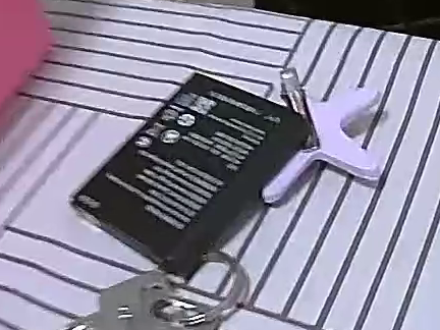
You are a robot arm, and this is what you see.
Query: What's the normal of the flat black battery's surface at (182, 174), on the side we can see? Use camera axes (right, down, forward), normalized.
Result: x=-0.28, y=-0.65, z=-0.71
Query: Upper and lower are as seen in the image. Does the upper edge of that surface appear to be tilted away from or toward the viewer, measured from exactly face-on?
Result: away from the viewer
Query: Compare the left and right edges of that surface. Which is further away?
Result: the left edge
